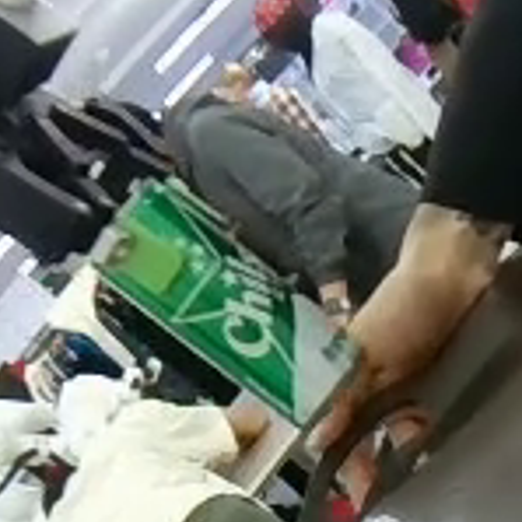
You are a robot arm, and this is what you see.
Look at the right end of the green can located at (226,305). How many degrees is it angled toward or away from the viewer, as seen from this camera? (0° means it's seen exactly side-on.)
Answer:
13 deg away from the viewer
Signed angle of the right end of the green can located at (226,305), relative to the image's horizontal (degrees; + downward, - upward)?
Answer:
39
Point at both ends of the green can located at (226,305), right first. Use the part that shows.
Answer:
(337,394) and (115,215)
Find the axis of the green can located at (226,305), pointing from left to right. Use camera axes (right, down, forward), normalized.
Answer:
[0.75, 0.62, 0.22]
